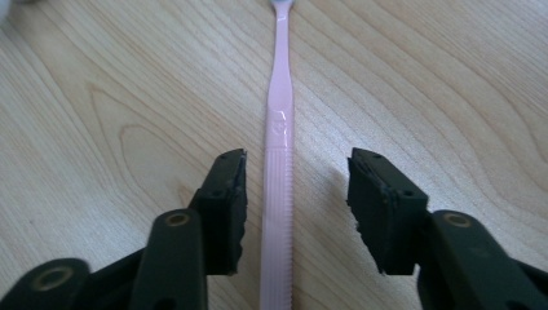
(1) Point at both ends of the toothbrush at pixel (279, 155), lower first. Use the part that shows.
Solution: (274, 309) and (283, 0)
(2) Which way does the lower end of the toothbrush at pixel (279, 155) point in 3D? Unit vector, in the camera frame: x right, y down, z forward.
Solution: [-0.03, 0.98, -0.19]
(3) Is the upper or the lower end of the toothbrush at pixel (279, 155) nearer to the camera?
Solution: the lower end
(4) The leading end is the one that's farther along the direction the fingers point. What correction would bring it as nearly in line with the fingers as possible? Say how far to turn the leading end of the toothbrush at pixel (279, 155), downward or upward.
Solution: turn it downward by 61 deg
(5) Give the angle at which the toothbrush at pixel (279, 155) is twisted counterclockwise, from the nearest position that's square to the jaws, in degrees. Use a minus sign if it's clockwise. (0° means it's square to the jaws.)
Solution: -2
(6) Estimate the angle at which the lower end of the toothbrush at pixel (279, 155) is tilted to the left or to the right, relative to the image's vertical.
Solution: to the left by 2 deg
